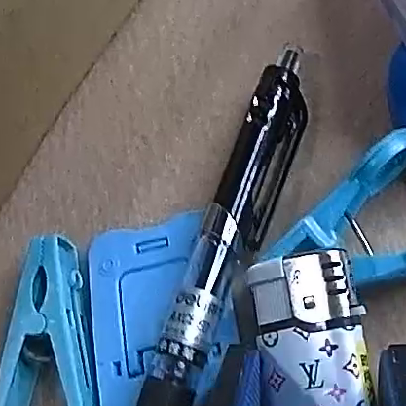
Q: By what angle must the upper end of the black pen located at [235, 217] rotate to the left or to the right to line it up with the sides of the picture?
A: Turn it 23 degrees left
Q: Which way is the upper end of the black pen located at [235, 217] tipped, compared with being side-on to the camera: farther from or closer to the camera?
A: Farther
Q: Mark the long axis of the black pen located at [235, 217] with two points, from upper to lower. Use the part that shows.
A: [307, 53] and [167, 382]
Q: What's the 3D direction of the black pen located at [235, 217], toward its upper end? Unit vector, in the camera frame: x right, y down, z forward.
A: x=0.38, y=-0.83, z=0.39
